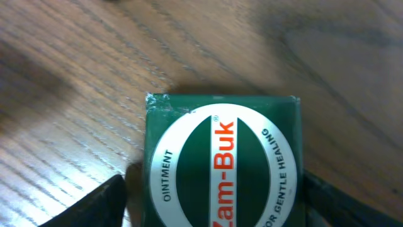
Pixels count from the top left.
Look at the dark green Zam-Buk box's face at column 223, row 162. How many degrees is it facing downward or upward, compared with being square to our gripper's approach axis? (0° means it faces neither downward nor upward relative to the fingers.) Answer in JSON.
{"direction": "up", "degrees": 31}
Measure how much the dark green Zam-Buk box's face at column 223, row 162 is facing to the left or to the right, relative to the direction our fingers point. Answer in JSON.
{"direction": "right", "degrees": 2}
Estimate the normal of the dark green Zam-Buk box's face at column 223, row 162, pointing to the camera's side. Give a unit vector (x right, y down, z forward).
[0.04, -0.11, -0.99]
